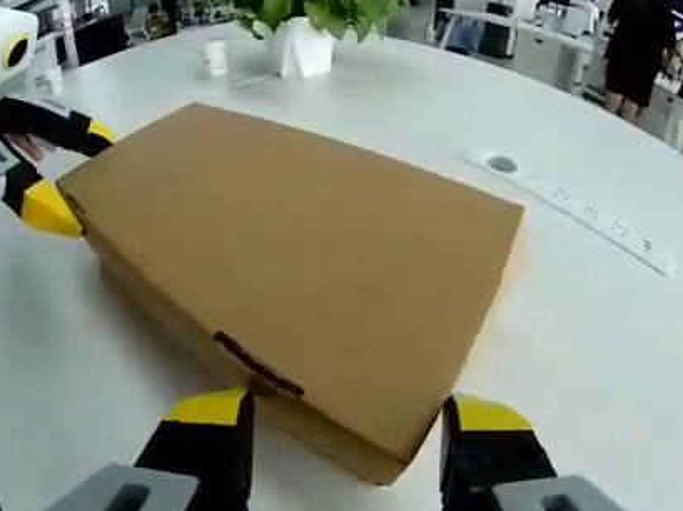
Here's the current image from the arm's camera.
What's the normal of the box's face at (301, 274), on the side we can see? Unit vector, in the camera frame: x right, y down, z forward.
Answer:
x=-0.04, y=-0.70, z=-0.72
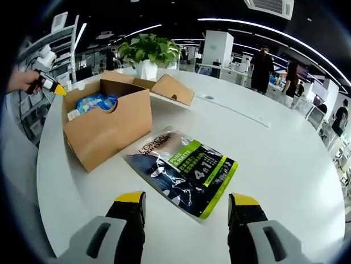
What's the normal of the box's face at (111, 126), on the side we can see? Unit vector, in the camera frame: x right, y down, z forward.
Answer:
x=0.77, y=0.40, z=-0.49
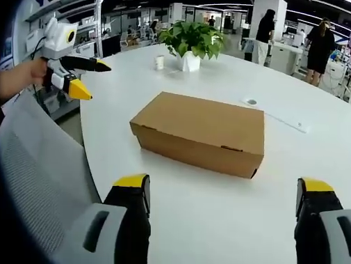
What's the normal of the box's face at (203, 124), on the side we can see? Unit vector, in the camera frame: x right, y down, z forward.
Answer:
x=-0.11, y=-0.73, z=-0.67
